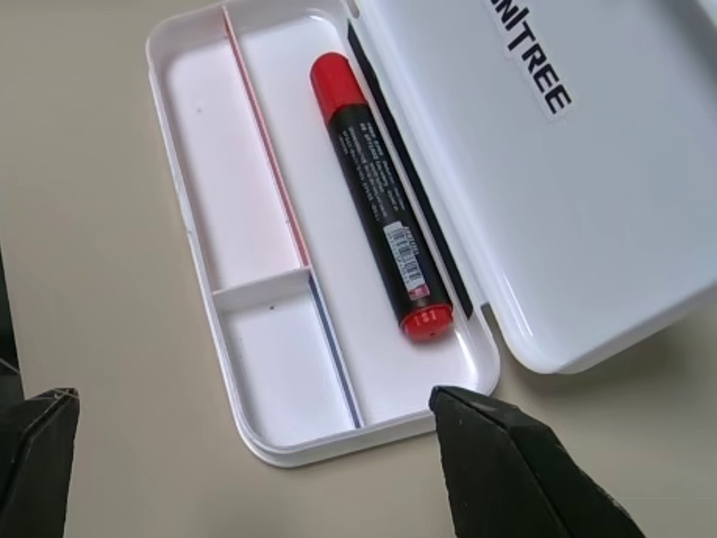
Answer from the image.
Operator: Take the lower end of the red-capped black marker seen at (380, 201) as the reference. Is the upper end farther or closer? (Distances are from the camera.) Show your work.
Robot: Ends: upper (323, 55); lower (433, 338)
Axis, lower to upper (right, down, forward): (-0.31, -0.84, 0.44)
Result: Farther.
